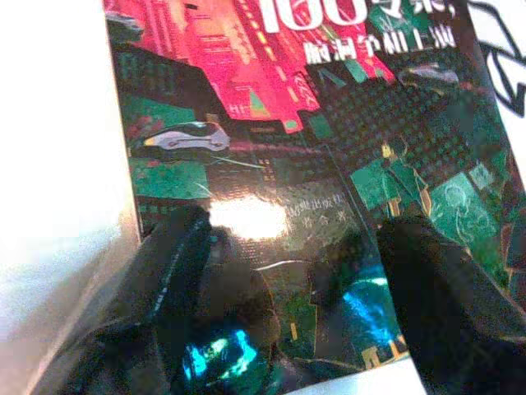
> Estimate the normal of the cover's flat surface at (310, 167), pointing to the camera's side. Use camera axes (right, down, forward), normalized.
(0.23, -0.16, -0.96)
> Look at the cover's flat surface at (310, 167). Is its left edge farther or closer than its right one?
Closer.
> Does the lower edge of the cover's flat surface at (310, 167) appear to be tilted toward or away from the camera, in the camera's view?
Toward.
